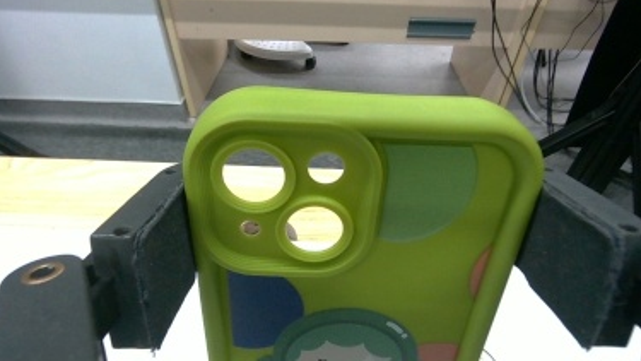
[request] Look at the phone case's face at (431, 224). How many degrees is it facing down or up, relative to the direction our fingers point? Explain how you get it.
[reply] Normal (right, down, forward): [0.01, 0.44, -0.90]
Fingers: [-0.01, -0.37, 0.93]
Result: 4 degrees down
